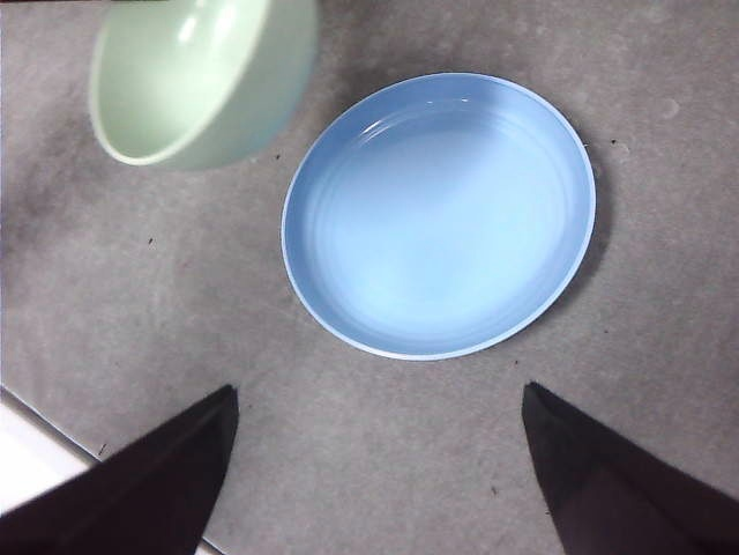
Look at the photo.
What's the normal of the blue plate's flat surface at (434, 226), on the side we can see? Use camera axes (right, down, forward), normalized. x=-0.28, y=-0.33, z=-0.90
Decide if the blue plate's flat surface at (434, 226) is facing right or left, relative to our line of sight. Left.
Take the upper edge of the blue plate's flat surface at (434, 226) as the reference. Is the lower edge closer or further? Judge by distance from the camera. Closer.
